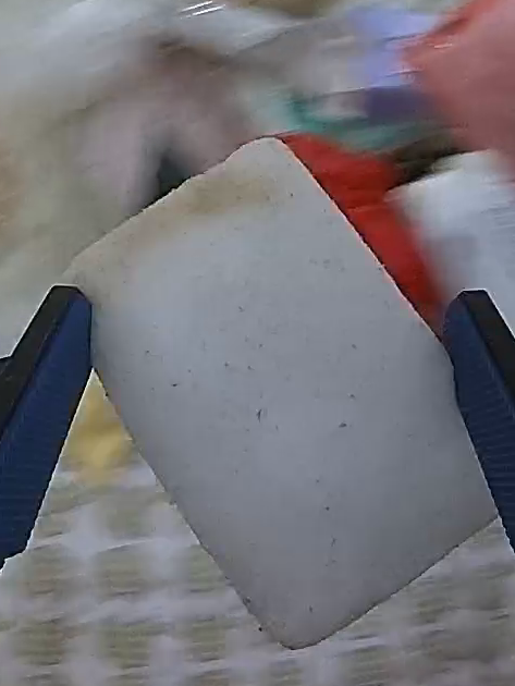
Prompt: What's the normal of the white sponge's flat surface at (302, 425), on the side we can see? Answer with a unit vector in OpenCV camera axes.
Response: [-0.11, -0.16, -0.98]

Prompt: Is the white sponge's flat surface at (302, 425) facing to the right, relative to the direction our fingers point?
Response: no

